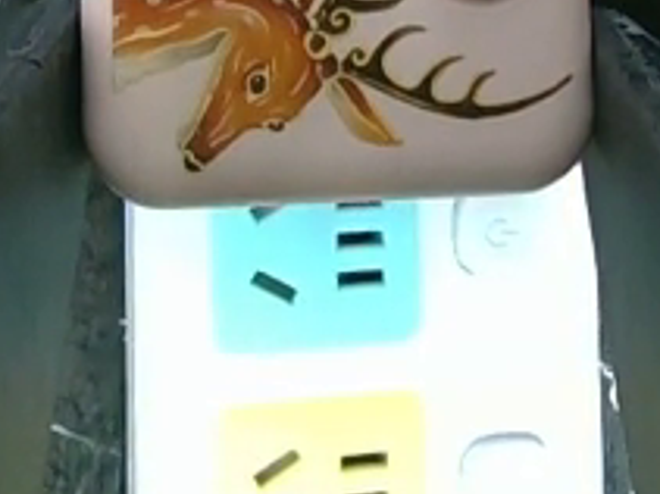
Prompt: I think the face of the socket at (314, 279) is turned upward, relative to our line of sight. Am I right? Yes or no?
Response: No

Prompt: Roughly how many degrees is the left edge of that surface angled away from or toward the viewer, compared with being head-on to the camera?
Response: Toward by 5 degrees

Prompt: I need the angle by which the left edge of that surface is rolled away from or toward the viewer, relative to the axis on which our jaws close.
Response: Toward by 7 degrees

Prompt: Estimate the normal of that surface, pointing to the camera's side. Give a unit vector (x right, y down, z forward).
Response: (0.10, 0.17, -0.98)

